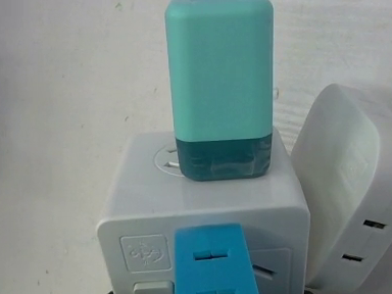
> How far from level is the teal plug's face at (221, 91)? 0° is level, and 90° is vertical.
46°
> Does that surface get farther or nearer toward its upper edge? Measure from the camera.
nearer
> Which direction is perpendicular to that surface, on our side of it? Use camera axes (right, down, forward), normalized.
(-0.03, 0.32, -0.95)
